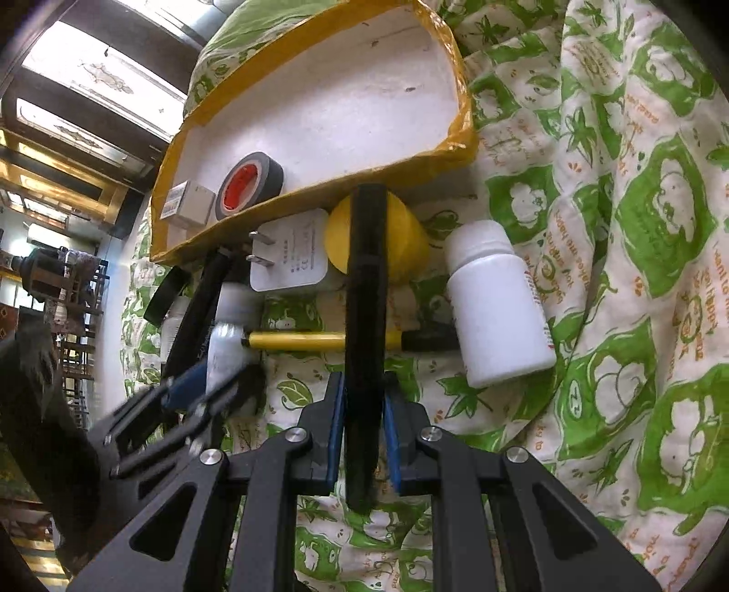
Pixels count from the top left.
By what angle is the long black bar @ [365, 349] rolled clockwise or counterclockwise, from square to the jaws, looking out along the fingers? CW by 2°
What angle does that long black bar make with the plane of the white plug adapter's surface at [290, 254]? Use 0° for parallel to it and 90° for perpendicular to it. 4°
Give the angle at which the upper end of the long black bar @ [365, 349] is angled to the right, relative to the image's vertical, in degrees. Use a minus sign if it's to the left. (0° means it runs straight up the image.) 2
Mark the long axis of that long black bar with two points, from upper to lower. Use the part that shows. [369, 184] and [359, 513]
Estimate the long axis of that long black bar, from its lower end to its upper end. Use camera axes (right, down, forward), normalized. (0.03, -1.00, 0.01)
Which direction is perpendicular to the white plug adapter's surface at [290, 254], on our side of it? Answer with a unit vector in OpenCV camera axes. (-0.37, -0.09, -0.92)
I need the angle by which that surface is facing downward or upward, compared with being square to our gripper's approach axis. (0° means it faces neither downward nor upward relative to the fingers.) up by 18°
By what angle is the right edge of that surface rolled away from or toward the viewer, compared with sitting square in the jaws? toward by 22°
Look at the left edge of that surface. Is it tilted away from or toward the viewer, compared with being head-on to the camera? away
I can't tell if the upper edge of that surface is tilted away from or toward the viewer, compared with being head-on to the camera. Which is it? away
